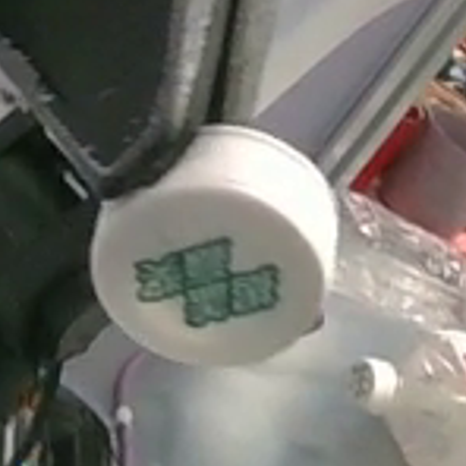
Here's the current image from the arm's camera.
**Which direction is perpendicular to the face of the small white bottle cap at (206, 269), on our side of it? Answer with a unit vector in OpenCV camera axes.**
x=-0.09, y=0.57, z=-0.81

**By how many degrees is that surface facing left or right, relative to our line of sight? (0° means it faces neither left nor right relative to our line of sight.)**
8 degrees left.

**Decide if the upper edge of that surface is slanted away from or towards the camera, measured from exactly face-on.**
Towards the camera.

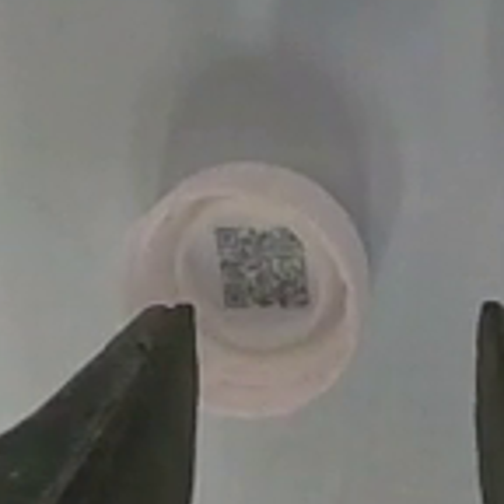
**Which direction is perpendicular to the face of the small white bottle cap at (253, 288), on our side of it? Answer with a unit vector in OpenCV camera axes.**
x=-0.30, y=0.40, z=-0.87

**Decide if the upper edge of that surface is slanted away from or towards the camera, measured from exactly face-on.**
Towards the camera.

